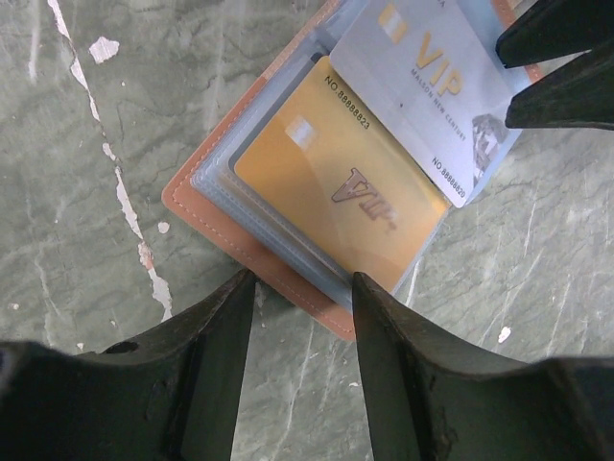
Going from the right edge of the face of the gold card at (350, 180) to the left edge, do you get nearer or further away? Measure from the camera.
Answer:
nearer
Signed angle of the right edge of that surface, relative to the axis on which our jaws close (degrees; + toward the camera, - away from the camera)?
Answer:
-22
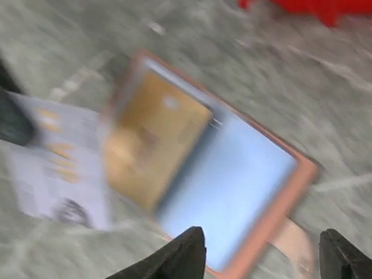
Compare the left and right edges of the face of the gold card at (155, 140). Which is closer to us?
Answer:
right
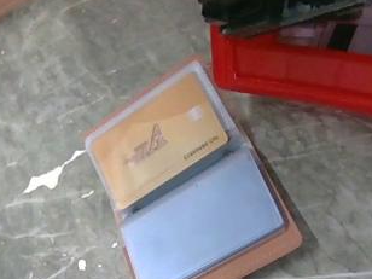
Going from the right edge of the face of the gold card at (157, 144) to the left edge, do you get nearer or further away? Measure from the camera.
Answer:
further away
